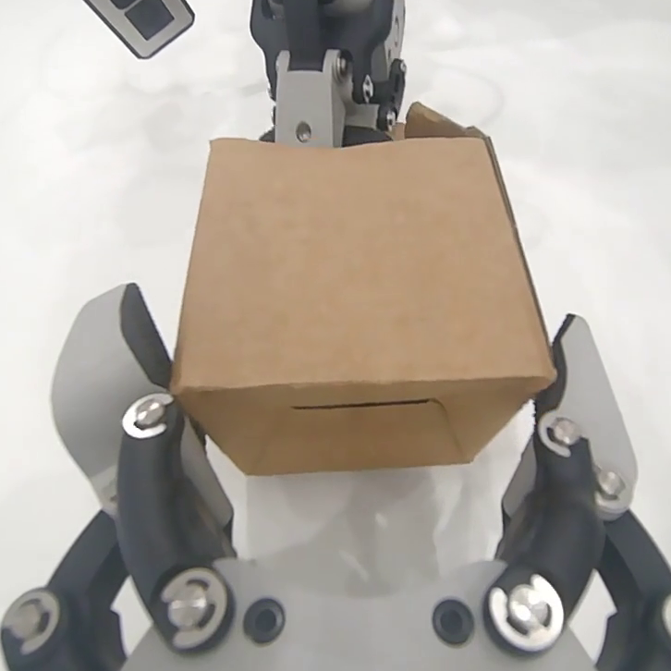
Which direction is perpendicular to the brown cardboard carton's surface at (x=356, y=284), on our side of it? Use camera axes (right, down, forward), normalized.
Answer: [-0.04, -0.51, -0.86]
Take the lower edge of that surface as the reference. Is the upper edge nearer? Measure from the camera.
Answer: No
